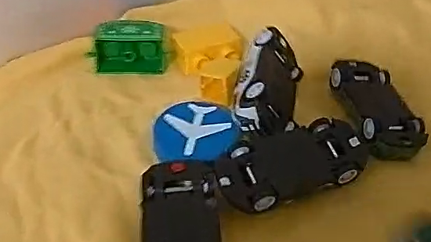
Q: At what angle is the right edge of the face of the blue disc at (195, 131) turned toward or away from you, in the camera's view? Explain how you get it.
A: Normal (right, down, forward): [-0.02, -0.70, -0.72]
Result: 3° toward
